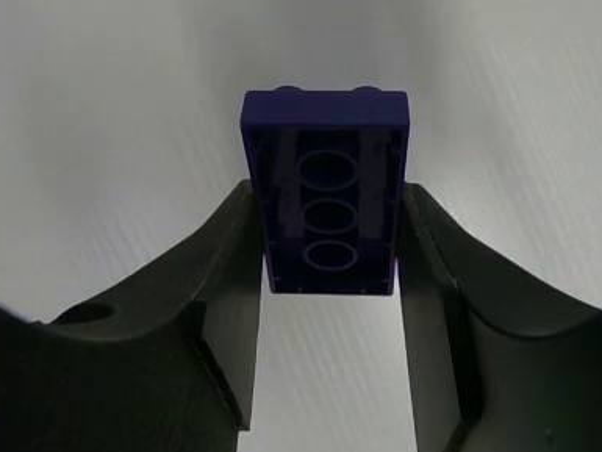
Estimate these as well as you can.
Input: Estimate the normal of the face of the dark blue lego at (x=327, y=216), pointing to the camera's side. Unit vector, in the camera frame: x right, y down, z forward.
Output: (-0.04, 0.82, -0.57)
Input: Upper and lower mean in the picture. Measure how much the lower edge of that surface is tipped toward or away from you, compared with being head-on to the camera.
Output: away from me by 55 degrees
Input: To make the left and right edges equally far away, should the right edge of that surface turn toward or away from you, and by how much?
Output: turn it away from me by 1 degree
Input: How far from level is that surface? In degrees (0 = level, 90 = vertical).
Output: 41 degrees
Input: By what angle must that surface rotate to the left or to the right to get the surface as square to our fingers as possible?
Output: 0 degrees
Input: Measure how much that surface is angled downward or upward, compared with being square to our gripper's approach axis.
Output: upward by 4 degrees
